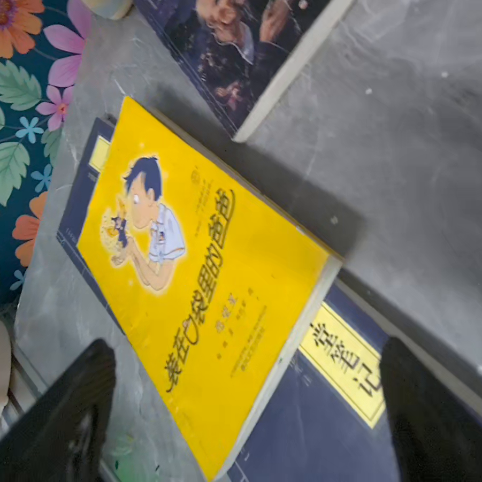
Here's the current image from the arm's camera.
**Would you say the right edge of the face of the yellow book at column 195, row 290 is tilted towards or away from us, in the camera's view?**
towards

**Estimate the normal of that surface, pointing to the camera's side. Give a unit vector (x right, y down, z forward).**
(-0.64, 0.04, -0.76)

